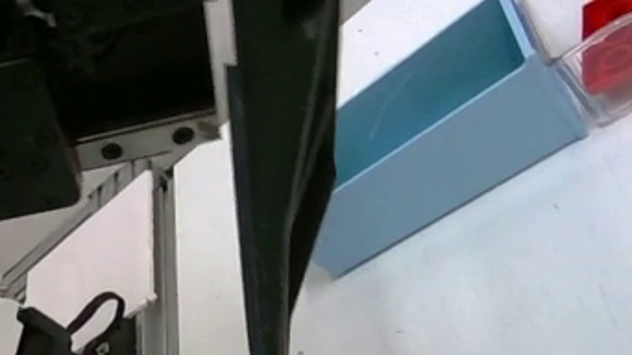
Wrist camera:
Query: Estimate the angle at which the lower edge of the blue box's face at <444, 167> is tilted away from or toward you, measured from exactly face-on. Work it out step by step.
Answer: Normal (right, down, forward): (0.18, 0.66, -0.73)
Result: away from me by 44 degrees
